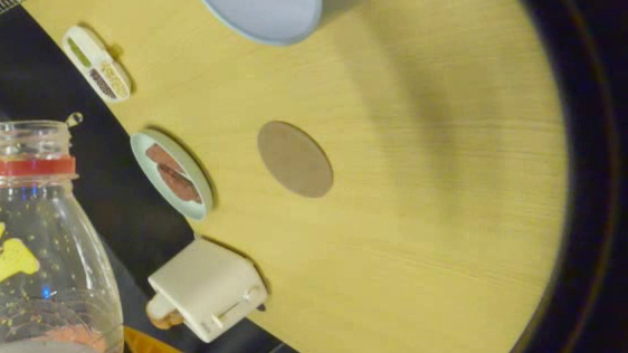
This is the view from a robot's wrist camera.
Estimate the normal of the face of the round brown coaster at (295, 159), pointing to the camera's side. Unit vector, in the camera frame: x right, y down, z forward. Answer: x=-0.61, y=0.55, z=-0.57
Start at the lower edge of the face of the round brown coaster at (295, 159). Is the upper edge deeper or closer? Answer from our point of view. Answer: Closer.
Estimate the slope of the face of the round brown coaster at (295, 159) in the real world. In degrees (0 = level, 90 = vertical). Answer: 1°.
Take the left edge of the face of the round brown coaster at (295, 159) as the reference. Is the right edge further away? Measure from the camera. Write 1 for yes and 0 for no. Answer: 0
